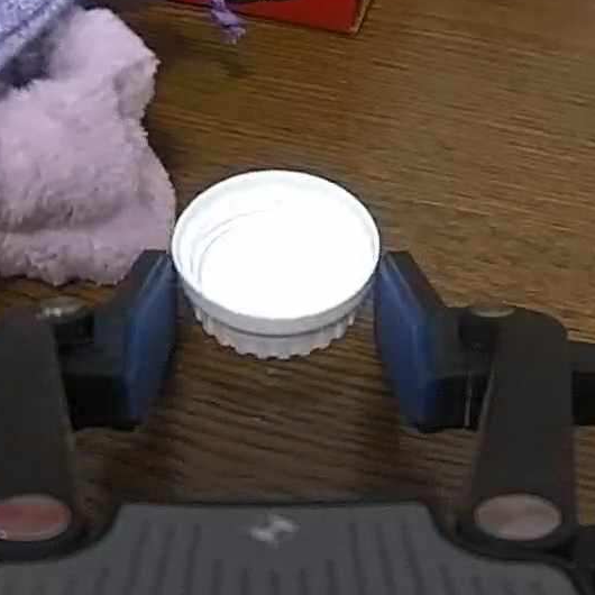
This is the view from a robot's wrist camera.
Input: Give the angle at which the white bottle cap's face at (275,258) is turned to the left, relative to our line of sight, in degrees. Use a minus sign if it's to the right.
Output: 0
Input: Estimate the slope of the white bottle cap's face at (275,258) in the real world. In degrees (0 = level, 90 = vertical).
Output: 10°.
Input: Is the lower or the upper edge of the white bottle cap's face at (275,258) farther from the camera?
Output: Upper.
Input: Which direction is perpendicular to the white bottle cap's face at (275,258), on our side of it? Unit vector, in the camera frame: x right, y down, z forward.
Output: x=0.02, y=-0.49, z=-0.87
